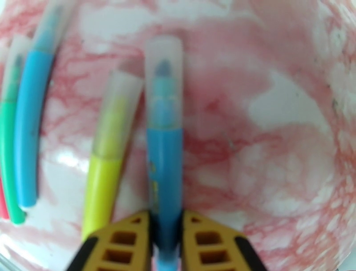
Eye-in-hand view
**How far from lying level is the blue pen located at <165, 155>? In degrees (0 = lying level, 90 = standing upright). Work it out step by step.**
Ends: upper <166, 35>; lower <165, 270>
Axis, lower to upper (right, down, forward): x=0.02, y=-0.99, z=-0.16
Up: x=0.04, y=0.23, z=-0.97
Result: 4°

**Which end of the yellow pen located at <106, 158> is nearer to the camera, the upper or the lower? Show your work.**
Ends: upper <128, 73>; lower <94, 242>
Axis, lower to upper (right, down, forward): x=0.28, y=-0.95, z=-0.10
Result: upper

